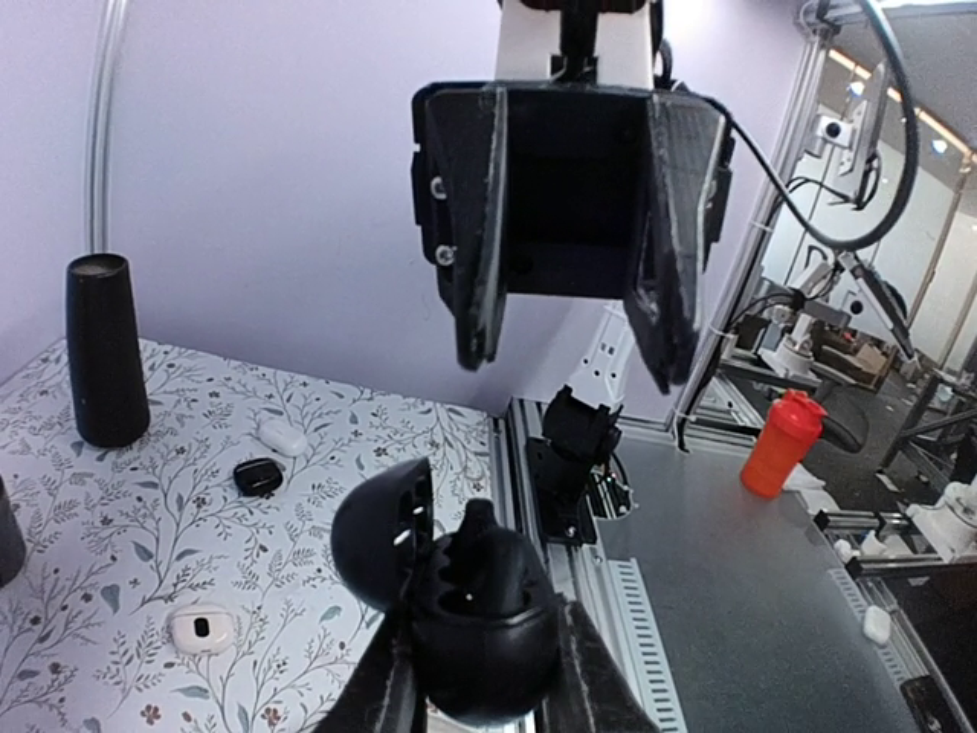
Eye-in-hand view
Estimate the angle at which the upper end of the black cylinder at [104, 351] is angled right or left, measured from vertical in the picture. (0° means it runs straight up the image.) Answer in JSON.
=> {"direction": "left", "degrees": 6}
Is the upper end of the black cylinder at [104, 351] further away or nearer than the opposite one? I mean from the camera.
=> nearer
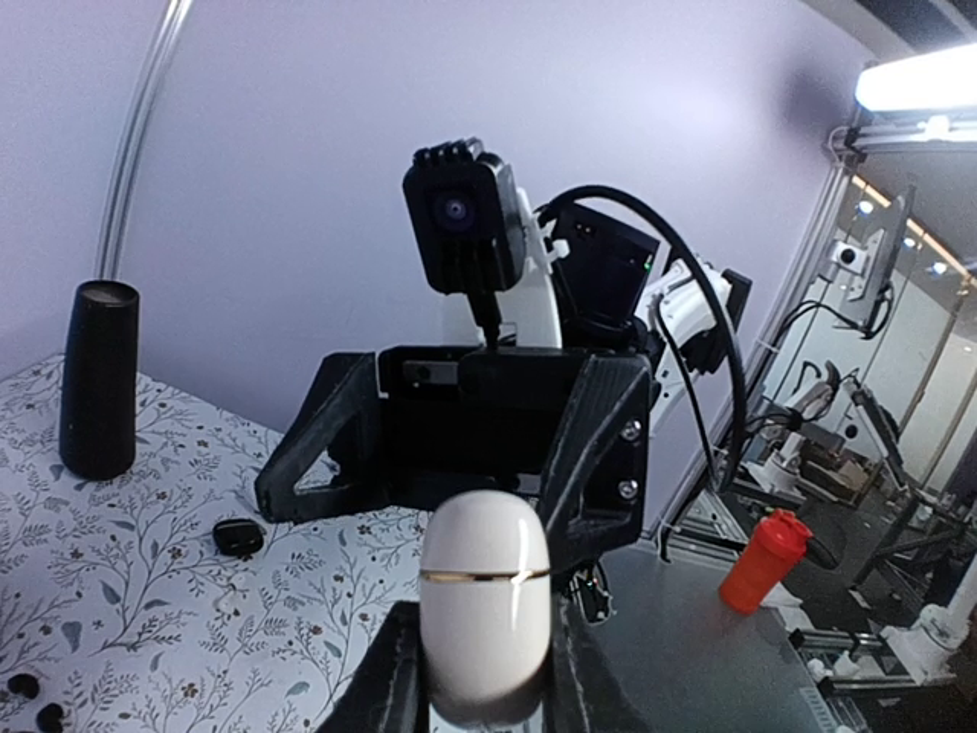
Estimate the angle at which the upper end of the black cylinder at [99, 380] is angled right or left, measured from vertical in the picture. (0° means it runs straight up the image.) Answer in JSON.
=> {"direction": "right", "degrees": 4}
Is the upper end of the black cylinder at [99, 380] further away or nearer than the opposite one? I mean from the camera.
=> nearer
